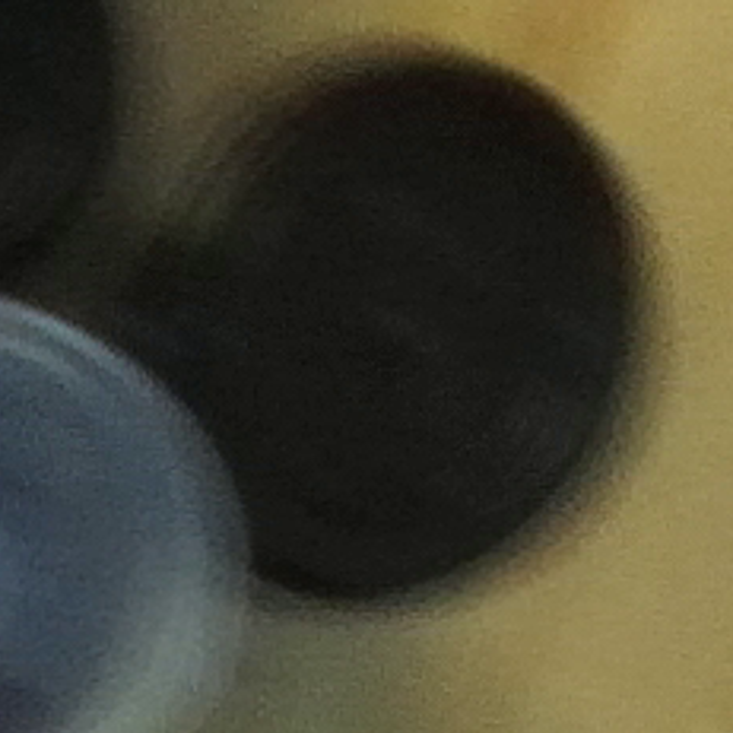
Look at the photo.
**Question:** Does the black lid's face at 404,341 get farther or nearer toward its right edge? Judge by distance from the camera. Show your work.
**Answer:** Normal (right, down, forward): x=0.31, y=-0.12, z=-0.94
Result: Farther.

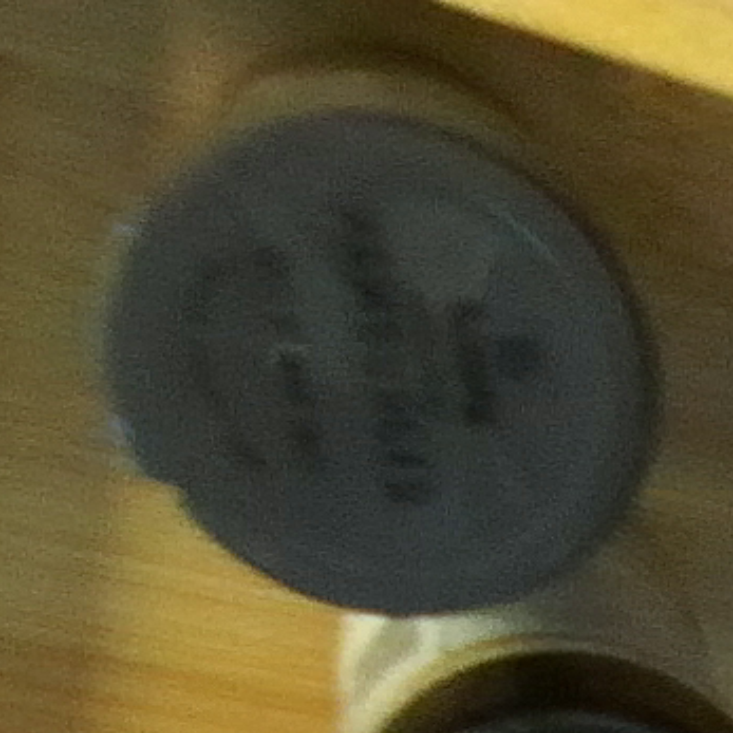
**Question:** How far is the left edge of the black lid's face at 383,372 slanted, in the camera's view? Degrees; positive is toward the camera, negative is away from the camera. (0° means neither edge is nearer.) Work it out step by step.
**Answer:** Normal (right, down, forward): x=-0.07, y=0.11, z=-0.99
Result: -3

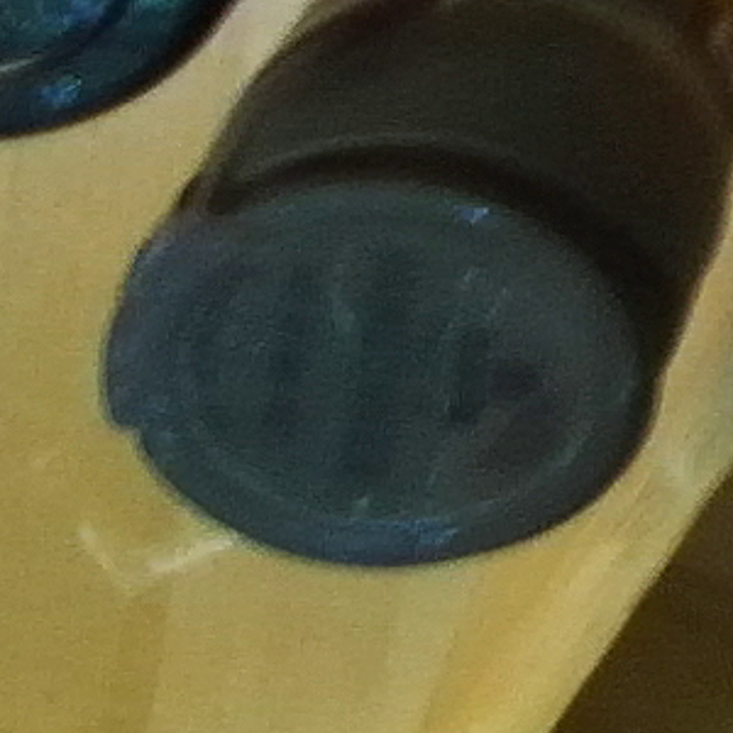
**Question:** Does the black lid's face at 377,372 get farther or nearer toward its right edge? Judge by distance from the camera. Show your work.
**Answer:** Normal (right, down, forward): x=-0.24, y=0.60, z=-0.76
Result: Nearer.

